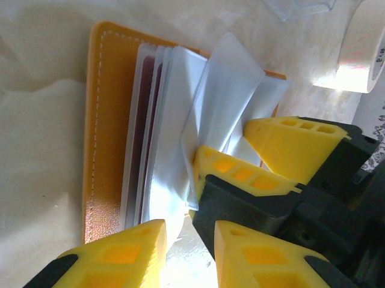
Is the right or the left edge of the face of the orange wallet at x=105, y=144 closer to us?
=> left
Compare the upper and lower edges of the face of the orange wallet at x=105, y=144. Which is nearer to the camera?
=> upper
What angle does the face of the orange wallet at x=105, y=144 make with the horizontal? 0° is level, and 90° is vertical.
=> 6°
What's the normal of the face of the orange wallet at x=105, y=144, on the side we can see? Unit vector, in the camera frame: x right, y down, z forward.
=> [0.78, 0.30, -0.55]
